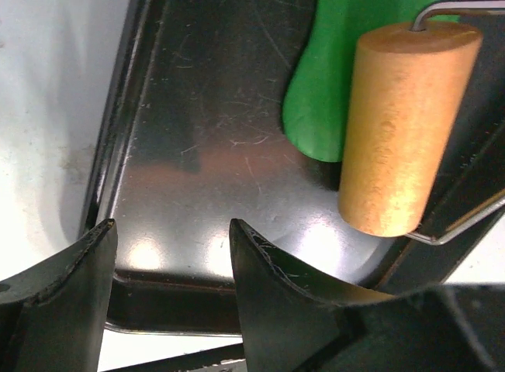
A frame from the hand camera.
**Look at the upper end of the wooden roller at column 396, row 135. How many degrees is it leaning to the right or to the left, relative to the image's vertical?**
right by 17°

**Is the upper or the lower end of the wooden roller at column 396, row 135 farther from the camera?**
lower

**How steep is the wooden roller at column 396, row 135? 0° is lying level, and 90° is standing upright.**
6°

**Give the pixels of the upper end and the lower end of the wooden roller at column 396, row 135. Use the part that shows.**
column 432, row 22 and column 366, row 232

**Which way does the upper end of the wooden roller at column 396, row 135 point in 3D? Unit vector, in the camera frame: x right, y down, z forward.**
x=0.01, y=-0.79, z=-0.61

